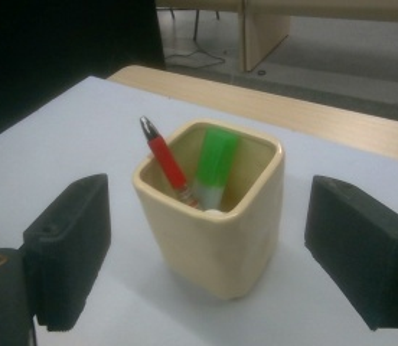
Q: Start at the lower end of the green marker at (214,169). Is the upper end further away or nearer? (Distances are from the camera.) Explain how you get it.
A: Ends: upper (222,129); lower (205,210)
Axis, lower to upper (right, down, forward): [0.19, -0.95, -0.26]
Result: Nearer.
